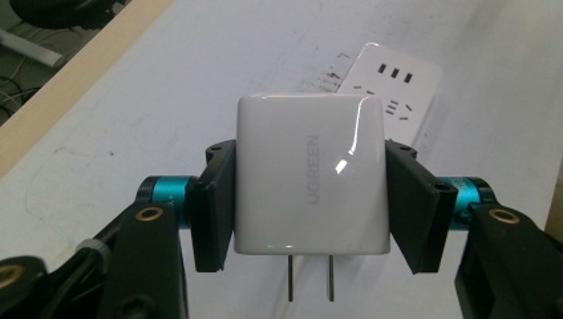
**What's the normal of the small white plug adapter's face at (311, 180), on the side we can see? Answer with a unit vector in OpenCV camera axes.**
(-0.08, -0.06, -0.99)

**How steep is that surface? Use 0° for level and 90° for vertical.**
21°

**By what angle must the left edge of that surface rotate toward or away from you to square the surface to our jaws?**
Turn it 5° toward me

